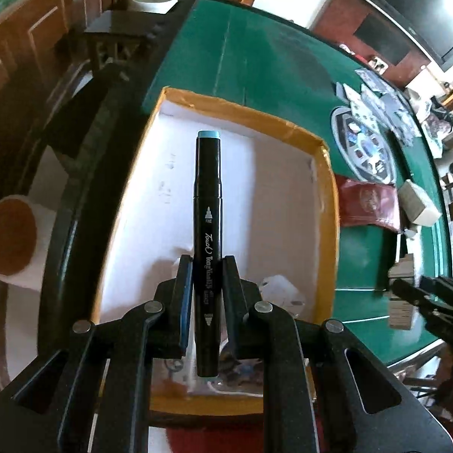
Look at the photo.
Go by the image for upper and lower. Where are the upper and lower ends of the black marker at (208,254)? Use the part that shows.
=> (208,130) and (207,376)
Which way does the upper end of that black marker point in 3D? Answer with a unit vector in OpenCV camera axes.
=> [-0.01, -1.00, 0.10]
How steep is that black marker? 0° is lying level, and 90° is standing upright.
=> 8 degrees
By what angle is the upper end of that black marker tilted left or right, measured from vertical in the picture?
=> 0 degrees
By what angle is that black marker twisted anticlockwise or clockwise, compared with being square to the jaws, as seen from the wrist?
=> 0 degrees
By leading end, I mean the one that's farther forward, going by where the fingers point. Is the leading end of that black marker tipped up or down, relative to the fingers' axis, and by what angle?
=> up by 65 degrees
